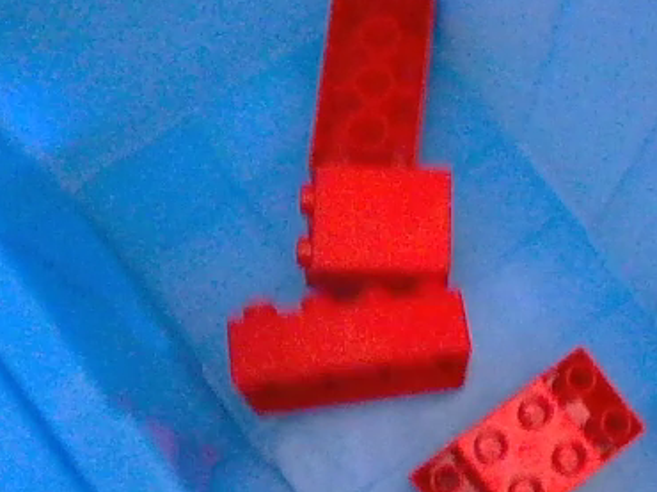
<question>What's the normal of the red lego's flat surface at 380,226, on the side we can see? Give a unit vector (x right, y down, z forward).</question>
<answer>[-0.12, -0.36, -0.93]</answer>
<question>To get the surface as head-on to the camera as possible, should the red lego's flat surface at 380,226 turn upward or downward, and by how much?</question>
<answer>turn it 23° downward</answer>
